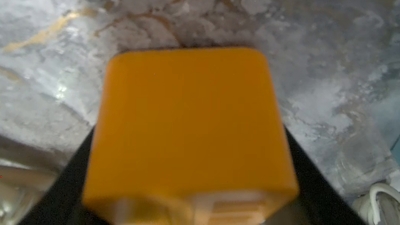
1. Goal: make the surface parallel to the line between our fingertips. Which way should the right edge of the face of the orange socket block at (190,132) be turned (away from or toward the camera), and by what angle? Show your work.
Normal (right, down, forward): x=0.06, y=-0.18, z=-0.98
Line between the fingertips: x=1.00, y=-0.01, z=0.03
Result: turn it toward the camera by 2°
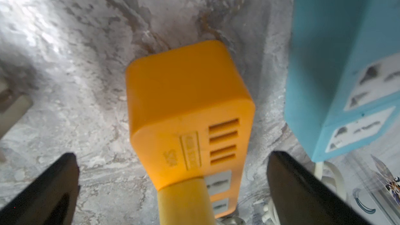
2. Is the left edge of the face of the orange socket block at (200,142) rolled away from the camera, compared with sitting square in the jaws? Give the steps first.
Normal (right, down, forward): x=0.27, y=0.79, z=-0.55
Line between the fingertips: x=0.99, y=-0.02, z=0.10
Result: no
